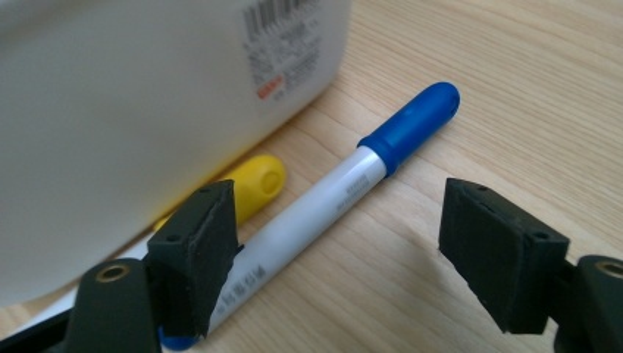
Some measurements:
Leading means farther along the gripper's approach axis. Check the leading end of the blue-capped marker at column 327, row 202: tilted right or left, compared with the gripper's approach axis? Right.
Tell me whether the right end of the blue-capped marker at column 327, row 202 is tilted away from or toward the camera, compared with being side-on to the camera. Away.
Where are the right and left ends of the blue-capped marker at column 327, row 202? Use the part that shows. column 455, row 88 and column 198, row 317
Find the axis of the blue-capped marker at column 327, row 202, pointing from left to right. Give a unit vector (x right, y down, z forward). [0.74, -0.63, 0.26]
